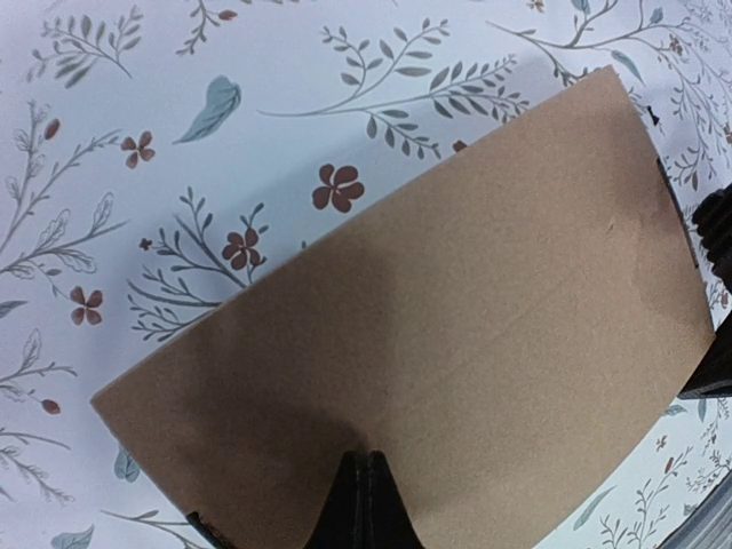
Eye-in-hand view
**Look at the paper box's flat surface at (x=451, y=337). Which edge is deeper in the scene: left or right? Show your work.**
Normal (right, down, forward): [0.18, -0.02, -0.98]
Result: right

